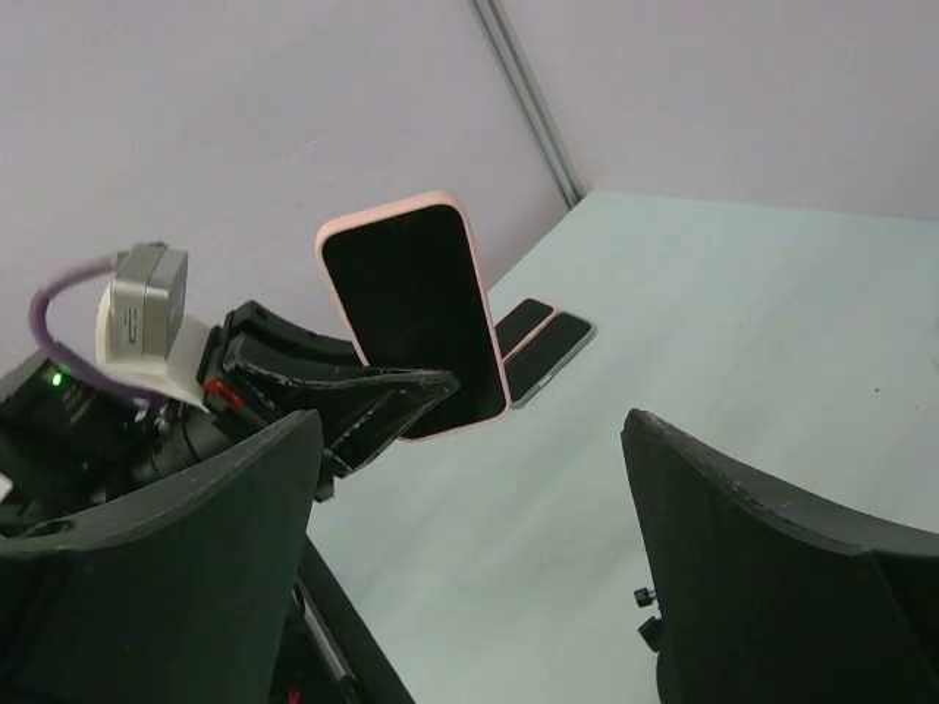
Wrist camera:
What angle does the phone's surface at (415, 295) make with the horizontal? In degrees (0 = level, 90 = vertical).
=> 90 degrees
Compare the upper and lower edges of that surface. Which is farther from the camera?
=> lower
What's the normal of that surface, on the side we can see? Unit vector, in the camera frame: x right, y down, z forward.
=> (0.16, 0.59, -0.79)
